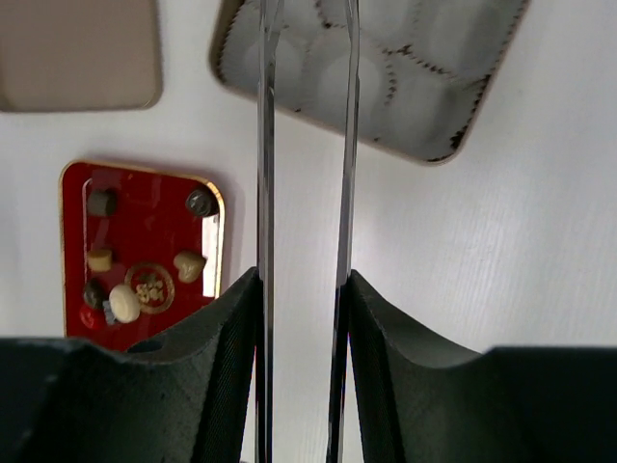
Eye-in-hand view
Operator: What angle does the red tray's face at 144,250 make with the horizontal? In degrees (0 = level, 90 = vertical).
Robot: 1°
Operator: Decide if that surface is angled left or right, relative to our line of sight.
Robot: Left
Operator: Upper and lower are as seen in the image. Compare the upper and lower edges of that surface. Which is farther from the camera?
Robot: Lower
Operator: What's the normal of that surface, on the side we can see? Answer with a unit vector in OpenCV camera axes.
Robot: (-0.20, 0.22, -0.95)
